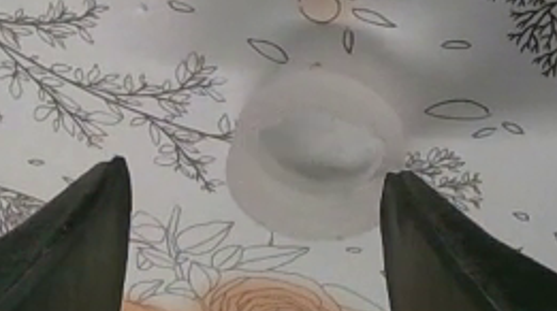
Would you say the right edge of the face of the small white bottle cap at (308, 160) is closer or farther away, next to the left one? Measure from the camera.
Closer
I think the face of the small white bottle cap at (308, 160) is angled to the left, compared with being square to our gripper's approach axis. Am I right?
Yes
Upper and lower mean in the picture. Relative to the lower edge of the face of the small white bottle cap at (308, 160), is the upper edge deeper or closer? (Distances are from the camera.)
Closer
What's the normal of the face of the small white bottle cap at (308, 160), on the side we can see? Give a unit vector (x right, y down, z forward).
x=-0.24, y=0.64, z=-0.73
